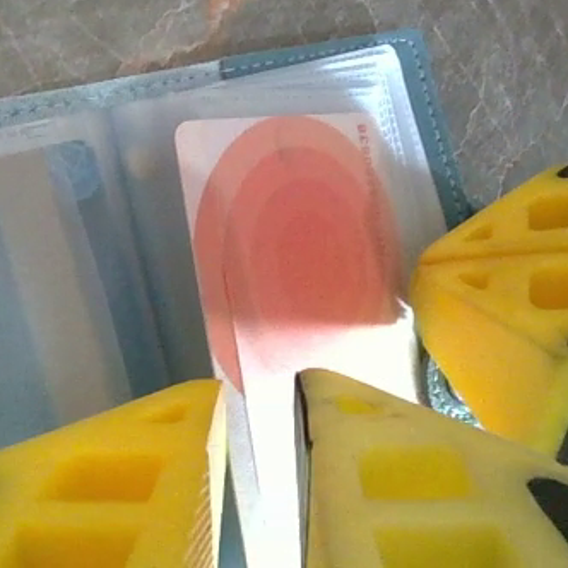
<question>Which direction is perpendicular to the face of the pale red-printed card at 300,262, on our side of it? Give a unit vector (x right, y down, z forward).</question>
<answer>(0.57, -0.01, -0.82)</answer>
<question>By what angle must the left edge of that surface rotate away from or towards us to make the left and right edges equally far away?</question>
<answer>Turn it 36° away from us.</answer>
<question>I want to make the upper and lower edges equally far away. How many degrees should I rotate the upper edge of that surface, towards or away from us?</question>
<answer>Turn it 3° towards us.</answer>
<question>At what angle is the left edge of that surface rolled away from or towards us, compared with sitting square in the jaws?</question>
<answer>34° towards.</answer>
